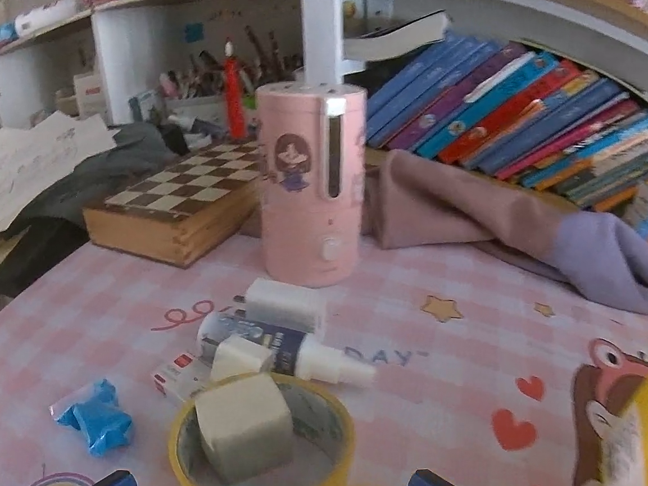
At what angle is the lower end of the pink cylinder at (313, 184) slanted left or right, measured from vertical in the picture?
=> 0°
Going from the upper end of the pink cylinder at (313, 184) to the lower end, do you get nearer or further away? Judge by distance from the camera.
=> Further away
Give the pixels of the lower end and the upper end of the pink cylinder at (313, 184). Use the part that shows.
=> (312, 286) and (311, 83)
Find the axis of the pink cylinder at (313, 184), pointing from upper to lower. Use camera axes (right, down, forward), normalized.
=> (-0.03, 0.88, 0.48)
